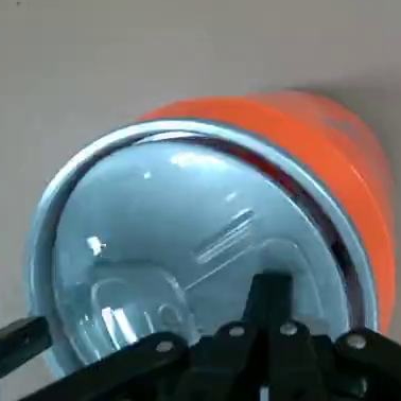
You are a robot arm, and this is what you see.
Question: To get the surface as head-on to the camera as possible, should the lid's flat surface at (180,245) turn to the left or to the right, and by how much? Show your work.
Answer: Normal (right, down, forward): [-0.43, 0.22, -0.88]
Result: turn it right by 29 degrees

